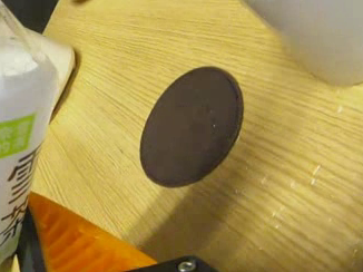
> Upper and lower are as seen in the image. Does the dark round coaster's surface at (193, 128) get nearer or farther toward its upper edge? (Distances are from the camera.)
Farther.
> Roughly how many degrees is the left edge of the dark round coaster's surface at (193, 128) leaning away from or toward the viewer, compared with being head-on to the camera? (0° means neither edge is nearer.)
42° away.
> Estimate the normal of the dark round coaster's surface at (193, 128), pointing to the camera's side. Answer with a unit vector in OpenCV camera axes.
[-0.65, -0.34, -0.68]
